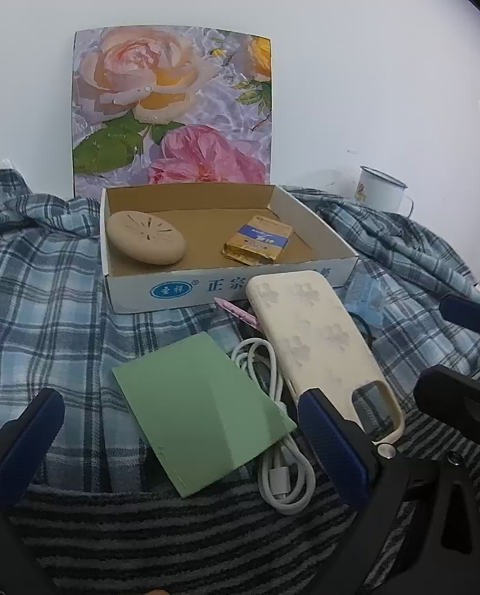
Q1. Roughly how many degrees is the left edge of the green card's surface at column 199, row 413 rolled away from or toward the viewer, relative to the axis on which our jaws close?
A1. 3° away from the viewer

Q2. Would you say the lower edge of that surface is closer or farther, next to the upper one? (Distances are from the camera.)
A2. Closer

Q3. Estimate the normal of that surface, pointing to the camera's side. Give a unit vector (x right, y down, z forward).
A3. (0.07, -0.83, -0.55)

